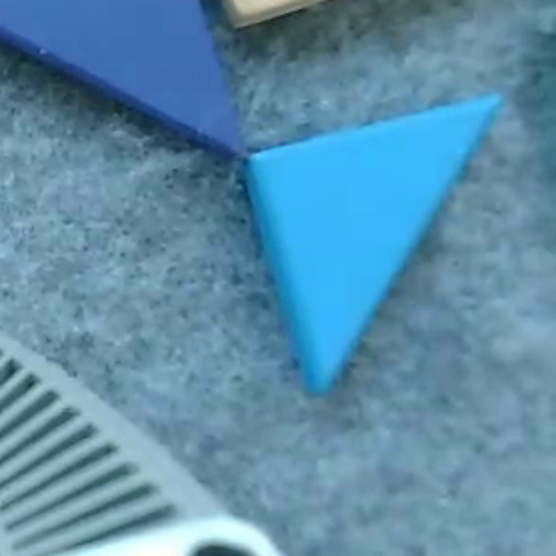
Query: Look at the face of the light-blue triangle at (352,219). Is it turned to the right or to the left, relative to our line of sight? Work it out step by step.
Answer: Normal (right, down, forward): x=0.19, y=0.02, z=-0.98
Result: right
